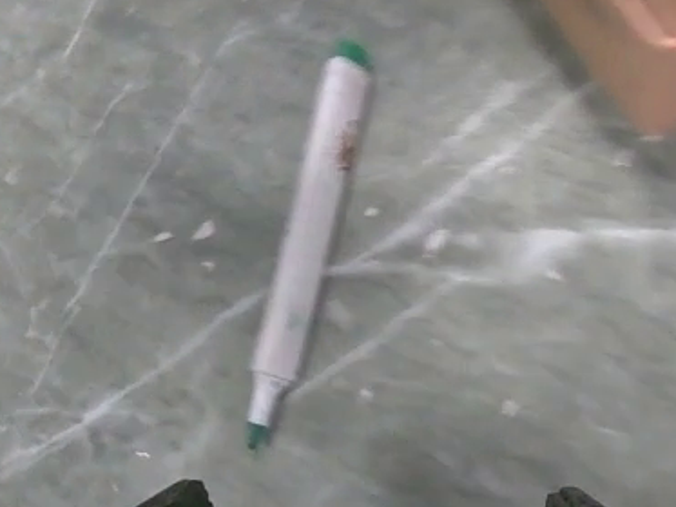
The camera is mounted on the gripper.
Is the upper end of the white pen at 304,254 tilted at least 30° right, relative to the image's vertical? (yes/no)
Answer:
No
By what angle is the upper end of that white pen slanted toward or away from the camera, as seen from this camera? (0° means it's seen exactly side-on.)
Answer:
Away by 9°
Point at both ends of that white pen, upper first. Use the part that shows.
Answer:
357,44 and 254,450
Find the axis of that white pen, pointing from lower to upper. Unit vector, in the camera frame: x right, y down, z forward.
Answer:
x=0.25, y=-0.95, z=0.16
